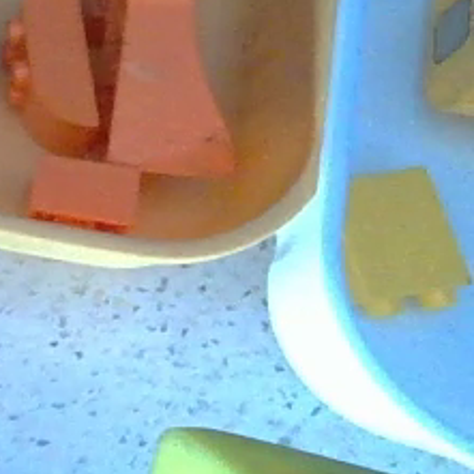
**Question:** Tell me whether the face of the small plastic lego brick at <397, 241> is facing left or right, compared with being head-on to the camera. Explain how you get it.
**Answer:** Normal (right, down, forward): [0.31, -0.19, -0.93]
Result: right

